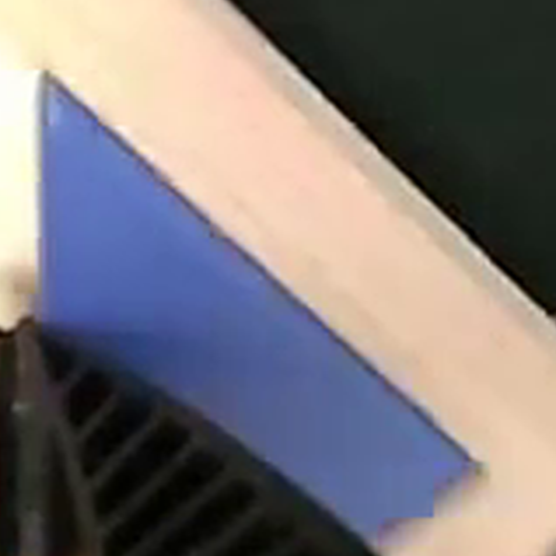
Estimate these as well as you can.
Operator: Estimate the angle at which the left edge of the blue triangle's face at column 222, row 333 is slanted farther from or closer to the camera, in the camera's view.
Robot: 3 degrees closer
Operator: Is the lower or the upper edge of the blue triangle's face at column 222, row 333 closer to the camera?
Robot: upper
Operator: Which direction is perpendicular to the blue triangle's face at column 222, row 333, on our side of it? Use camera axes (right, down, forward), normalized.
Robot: (0.08, 0.51, -0.86)
